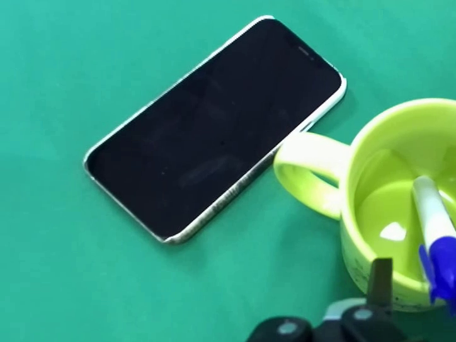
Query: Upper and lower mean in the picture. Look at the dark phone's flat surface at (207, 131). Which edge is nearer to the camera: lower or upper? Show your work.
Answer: Normal (right, down, forward): [-0.21, -0.37, -0.91]
Result: lower
